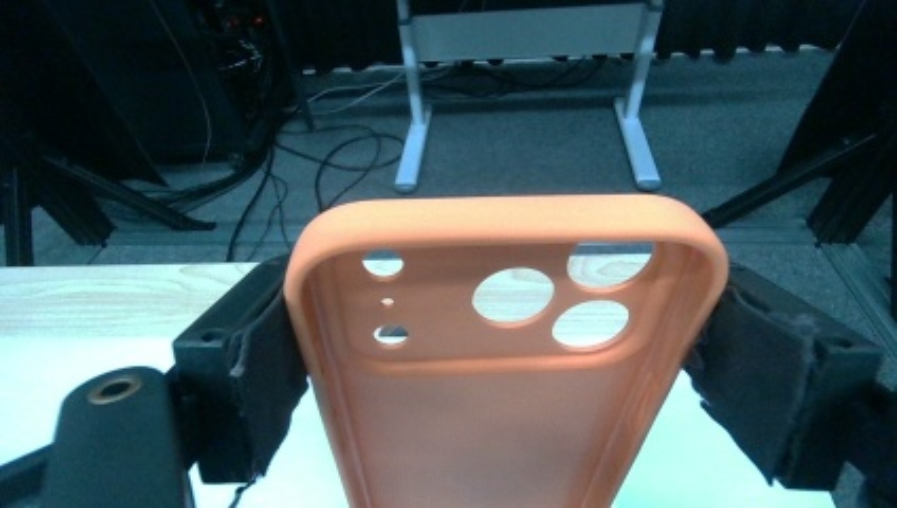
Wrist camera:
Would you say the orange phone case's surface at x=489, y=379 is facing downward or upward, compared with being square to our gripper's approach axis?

down

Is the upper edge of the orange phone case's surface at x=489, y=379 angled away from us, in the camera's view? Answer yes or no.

no

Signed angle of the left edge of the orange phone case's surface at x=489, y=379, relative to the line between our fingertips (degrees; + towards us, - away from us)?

1

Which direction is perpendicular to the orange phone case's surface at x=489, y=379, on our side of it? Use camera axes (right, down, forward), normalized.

[0.03, 0.53, -0.84]

